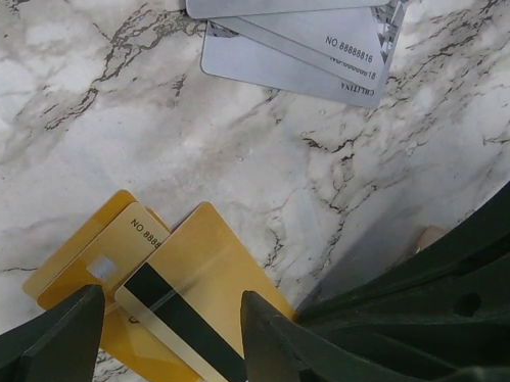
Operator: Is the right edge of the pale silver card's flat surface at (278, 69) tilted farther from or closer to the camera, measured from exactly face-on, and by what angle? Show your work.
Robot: Normal (right, down, forward): [0.48, 0.24, -0.84]
Result: 32 degrees farther from the camera
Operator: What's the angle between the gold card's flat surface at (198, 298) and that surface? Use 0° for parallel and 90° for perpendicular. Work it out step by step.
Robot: Normal (right, down, forward): [0.51, 0.21, -0.84]
Other normal: [0.48, 0.24, -0.84]
Result: 2 degrees
